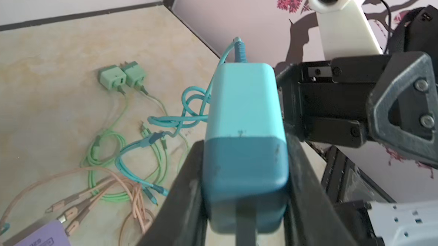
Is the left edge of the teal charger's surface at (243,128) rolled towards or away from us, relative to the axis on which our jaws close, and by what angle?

1 degree towards

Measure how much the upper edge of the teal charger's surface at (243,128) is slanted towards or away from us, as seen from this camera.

33 degrees away

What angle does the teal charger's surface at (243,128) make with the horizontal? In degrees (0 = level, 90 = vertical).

26 degrees

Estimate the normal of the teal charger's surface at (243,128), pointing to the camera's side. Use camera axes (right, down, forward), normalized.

x=-0.03, y=-0.55, z=-0.83

